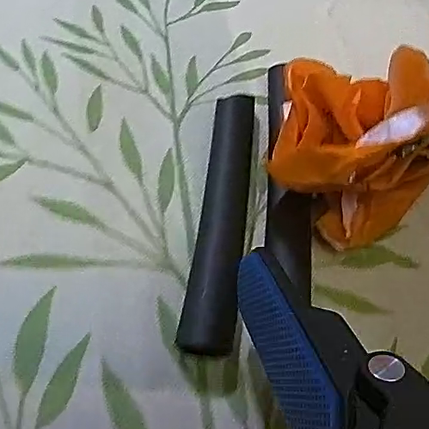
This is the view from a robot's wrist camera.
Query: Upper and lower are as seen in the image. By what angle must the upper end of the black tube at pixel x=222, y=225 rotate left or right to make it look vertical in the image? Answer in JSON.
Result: {"turn": "left", "degrees": 8}
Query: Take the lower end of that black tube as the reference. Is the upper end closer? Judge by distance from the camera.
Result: nope
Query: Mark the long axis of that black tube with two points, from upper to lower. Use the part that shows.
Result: x=237, y=94 and x=200, y=355
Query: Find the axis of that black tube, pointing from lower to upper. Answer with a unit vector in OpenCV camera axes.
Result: x=0.12, y=-0.82, z=0.56
